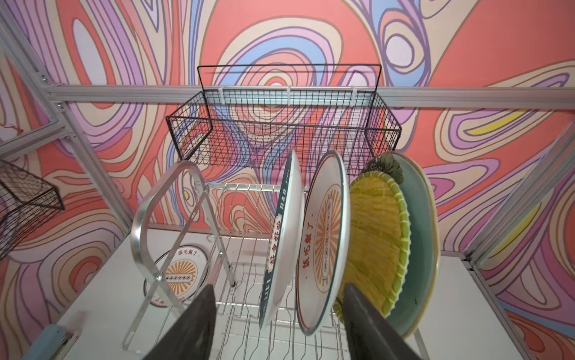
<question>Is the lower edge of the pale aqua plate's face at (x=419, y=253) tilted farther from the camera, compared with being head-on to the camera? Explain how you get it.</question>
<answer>Normal (right, down, forward): x=-0.98, y=-0.17, z=0.01
Result: no</answer>
